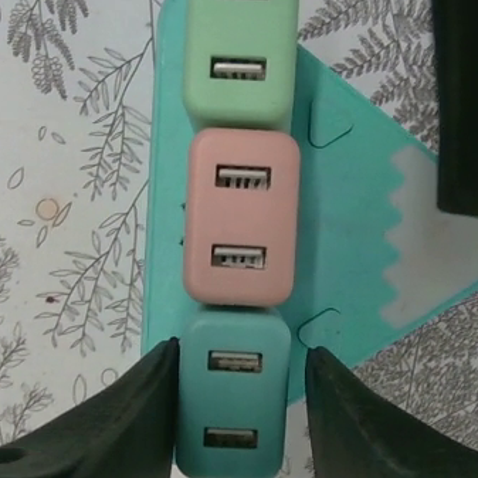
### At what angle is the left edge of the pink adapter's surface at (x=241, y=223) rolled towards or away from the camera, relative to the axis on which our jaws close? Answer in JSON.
{"direction": "towards", "degrees": 1}

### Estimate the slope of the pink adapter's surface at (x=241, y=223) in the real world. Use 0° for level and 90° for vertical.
11°

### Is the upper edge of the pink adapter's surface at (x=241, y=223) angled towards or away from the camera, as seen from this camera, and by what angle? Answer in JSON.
{"direction": "away", "degrees": 3}

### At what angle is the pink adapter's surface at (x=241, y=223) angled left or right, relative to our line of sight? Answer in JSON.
{"direction": "none", "degrees": 0}

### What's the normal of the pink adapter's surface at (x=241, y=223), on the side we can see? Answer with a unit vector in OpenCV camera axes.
x=0.00, y=-0.03, z=-1.00

